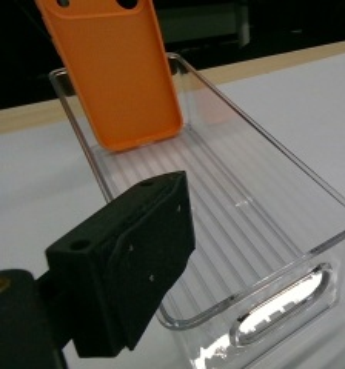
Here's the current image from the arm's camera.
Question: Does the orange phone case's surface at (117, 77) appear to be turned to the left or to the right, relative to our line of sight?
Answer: to the right

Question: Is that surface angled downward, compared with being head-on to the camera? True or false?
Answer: true

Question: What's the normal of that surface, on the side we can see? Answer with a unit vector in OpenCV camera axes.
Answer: (0.28, 0.38, -0.88)

